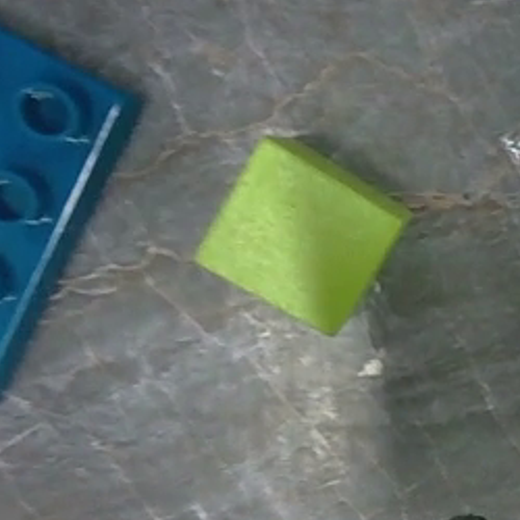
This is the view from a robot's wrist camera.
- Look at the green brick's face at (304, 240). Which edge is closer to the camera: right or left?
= Right
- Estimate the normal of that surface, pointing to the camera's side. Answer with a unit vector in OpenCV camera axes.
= x=-0.21, y=0.11, z=-0.97
